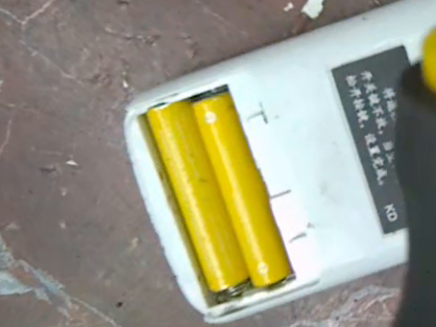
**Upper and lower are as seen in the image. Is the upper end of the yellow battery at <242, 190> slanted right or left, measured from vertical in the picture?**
Left.

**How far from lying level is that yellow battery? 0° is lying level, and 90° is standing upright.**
2°.

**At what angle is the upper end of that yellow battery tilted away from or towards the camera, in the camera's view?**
Towards the camera by 7°.

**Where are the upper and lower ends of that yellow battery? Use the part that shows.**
<208, 96> and <276, 284>

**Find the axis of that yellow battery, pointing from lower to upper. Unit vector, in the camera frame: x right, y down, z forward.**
(-0.35, -0.93, -0.09)

